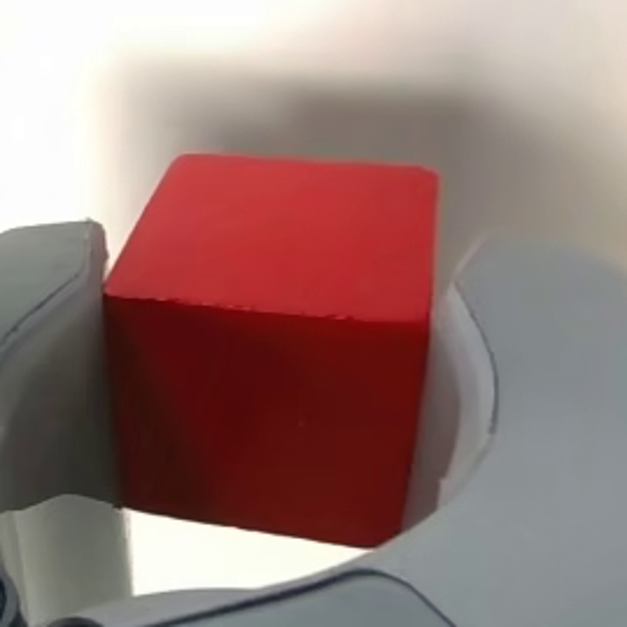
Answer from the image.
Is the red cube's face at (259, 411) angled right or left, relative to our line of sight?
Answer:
left
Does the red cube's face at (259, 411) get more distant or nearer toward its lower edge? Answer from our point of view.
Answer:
more distant
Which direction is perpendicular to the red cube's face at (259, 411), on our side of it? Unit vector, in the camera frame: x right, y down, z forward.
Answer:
x=-0.09, y=0.47, z=-0.88
